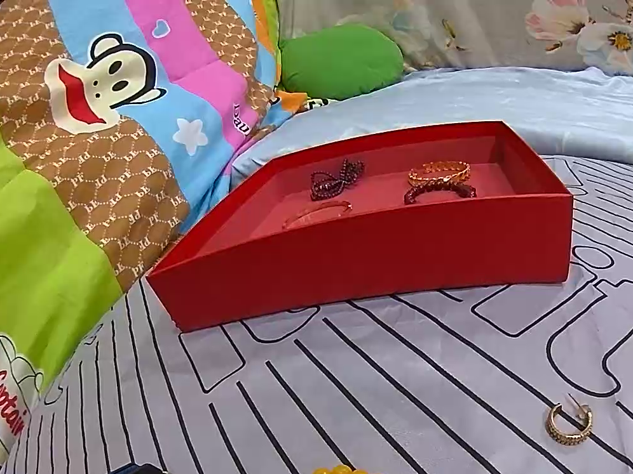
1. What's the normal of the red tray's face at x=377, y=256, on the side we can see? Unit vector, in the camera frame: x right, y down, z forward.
x=-0.21, y=0.48, z=-0.85
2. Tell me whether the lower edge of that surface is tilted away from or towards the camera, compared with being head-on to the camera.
Away
